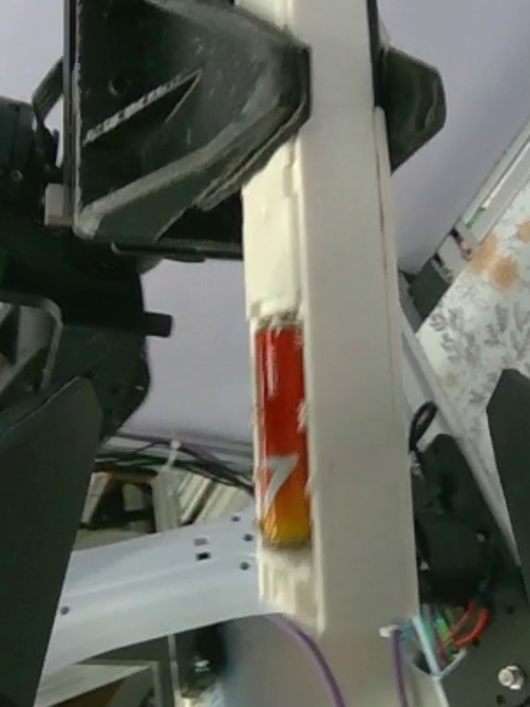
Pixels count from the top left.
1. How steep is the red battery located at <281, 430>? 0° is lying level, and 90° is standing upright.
11°
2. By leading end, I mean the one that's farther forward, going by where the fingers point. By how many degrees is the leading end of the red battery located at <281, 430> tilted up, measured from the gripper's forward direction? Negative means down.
29
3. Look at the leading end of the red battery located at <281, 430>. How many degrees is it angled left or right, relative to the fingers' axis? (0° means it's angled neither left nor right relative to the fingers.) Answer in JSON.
{"direction": "left", "degrees": 3}
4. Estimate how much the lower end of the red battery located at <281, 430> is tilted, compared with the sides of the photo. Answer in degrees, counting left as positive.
-3
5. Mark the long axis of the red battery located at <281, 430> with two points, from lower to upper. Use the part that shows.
<287, 547> and <275, 317>
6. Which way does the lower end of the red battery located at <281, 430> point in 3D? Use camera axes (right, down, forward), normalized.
x=0.05, y=0.99, z=-0.12
